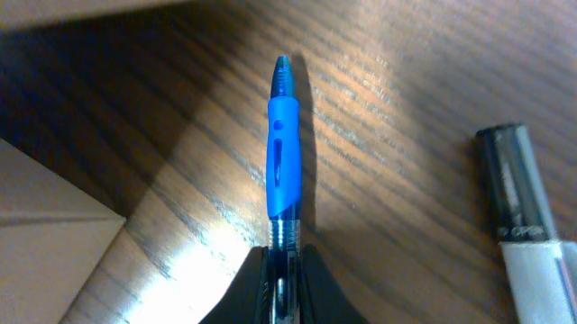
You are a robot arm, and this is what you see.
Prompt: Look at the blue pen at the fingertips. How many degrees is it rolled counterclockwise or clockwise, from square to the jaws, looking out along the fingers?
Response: 1 degree CCW

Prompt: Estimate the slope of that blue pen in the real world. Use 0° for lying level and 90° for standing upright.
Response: 2 degrees

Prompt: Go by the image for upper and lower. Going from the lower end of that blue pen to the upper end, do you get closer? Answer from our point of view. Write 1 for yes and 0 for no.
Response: 0

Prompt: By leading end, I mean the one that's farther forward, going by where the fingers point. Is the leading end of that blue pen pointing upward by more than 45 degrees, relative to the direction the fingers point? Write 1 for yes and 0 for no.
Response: 1

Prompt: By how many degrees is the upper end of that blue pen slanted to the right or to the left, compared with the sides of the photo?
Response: 0 degrees

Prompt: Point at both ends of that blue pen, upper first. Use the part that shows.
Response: (283, 56) and (284, 323)

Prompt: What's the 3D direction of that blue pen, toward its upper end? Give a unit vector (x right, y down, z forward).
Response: [-0.01, -0.98, 0.20]

